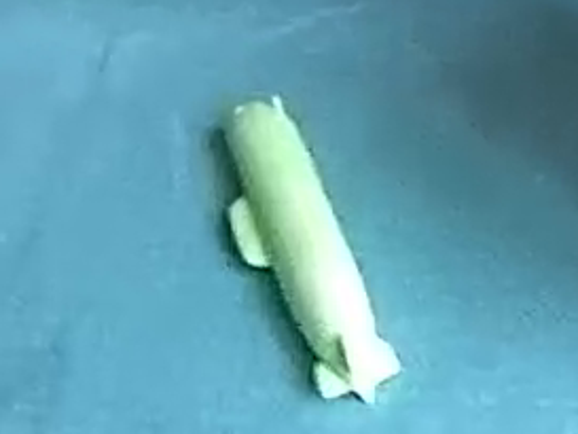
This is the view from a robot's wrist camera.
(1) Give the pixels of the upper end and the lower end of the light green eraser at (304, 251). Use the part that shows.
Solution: (239, 104) and (367, 398)
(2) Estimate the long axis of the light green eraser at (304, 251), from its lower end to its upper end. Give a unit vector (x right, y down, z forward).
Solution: x=-0.31, y=-0.70, z=0.64
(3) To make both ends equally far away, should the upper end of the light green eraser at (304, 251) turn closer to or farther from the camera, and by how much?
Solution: Turn it 39 degrees closer to the camera.
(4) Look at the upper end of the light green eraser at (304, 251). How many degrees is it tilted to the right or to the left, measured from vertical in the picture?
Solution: 24 degrees left.
